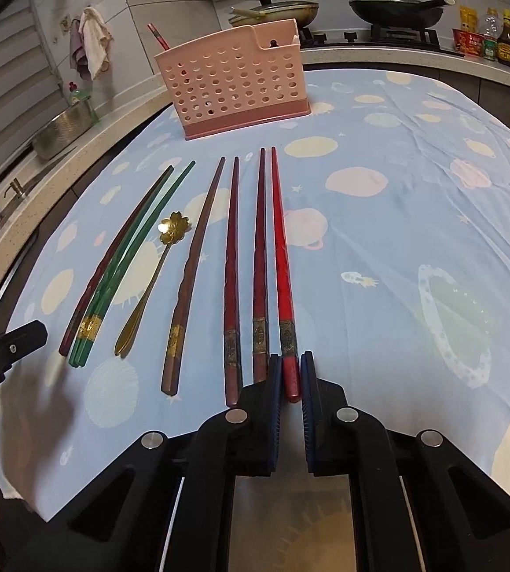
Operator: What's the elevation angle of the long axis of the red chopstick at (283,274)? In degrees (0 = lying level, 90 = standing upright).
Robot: 0 degrees
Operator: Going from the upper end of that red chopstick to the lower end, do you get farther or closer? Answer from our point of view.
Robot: Closer
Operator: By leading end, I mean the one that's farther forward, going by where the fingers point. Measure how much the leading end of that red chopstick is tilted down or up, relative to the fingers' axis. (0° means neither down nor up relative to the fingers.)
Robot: 41 degrees up
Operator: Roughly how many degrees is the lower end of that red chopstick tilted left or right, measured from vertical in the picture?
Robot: 5 degrees right
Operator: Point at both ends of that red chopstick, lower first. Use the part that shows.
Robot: (294,402) and (273,147)
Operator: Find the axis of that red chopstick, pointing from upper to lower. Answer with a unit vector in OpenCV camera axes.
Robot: (0.00, 0.80, -0.60)
